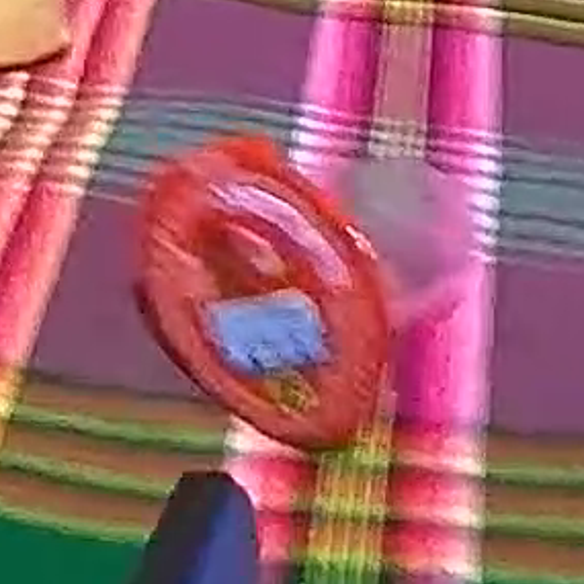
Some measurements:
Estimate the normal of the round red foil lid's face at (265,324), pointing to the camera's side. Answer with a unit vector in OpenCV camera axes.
x=-0.55, y=0.43, z=-0.71
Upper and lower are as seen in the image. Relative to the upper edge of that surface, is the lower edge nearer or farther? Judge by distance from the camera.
Farther.
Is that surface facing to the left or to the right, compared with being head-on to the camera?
Left.
